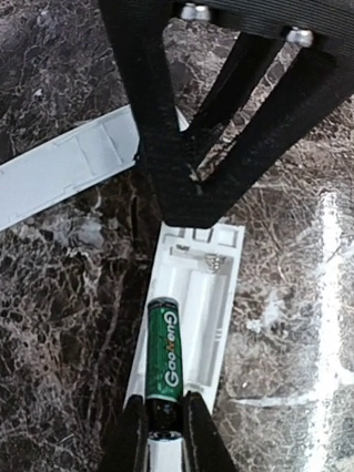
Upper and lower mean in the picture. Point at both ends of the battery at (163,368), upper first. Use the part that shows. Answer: (164,297) and (163,439)
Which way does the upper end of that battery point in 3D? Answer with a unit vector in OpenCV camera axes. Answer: [-0.02, -0.77, 0.64]
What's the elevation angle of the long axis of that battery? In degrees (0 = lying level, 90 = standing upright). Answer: 26°
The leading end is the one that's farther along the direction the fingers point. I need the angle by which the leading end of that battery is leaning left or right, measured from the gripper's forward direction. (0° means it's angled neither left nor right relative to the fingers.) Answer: 1° right
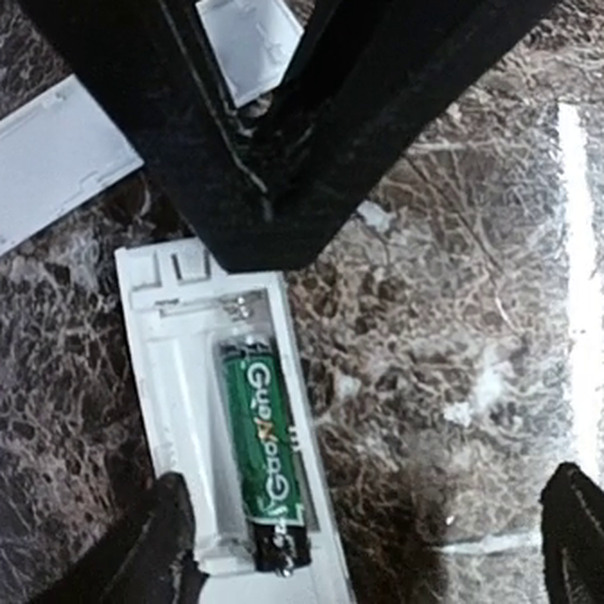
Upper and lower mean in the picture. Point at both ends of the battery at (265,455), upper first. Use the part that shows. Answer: (247,335) and (286,574)
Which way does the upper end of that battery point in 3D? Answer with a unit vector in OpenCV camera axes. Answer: [-0.15, -0.96, 0.23]
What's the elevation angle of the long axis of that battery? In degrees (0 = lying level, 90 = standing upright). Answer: 10°
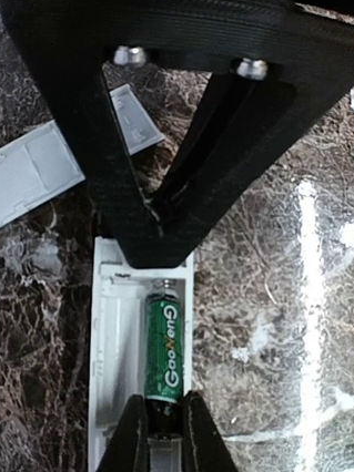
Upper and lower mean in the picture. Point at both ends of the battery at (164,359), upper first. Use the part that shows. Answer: (165,280) and (163,438)
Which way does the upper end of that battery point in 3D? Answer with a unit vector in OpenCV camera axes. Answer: [-0.01, -0.87, 0.50]
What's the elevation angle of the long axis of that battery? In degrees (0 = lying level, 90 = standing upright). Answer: 17°
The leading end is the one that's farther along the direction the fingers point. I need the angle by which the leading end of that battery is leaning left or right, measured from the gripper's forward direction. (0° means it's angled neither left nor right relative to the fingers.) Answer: 2° right
